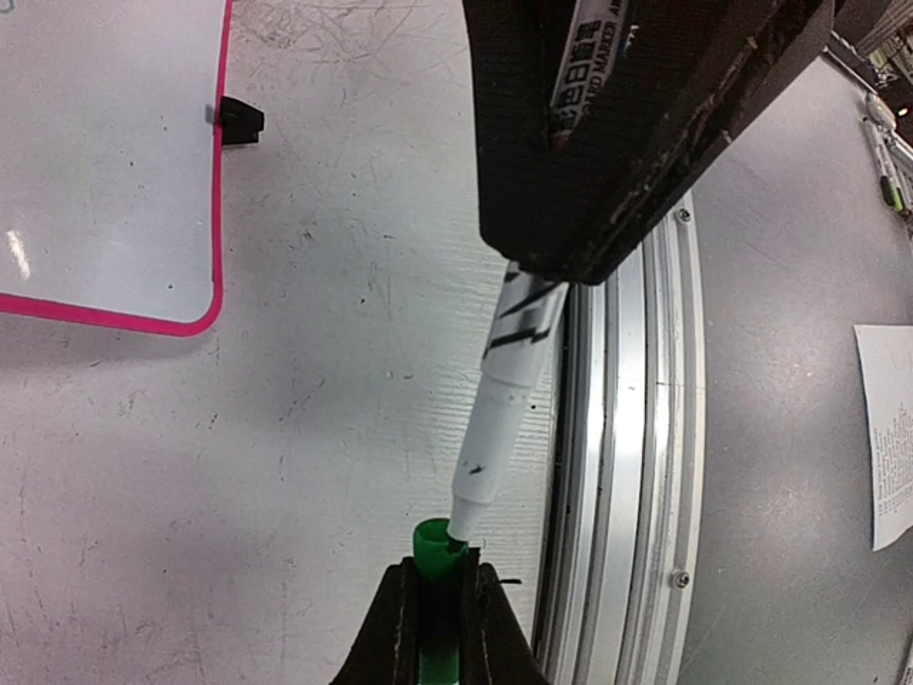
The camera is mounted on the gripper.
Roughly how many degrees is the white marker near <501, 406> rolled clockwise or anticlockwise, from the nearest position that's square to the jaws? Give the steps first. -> Ends: upper <541, 271>; lower <457, 539>
Axis, lower to upper (right, down, forward): (0.26, -0.95, -0.18)
Fingers: (-0.02, -0.45, 0.89)
Result: 16° clockwise.
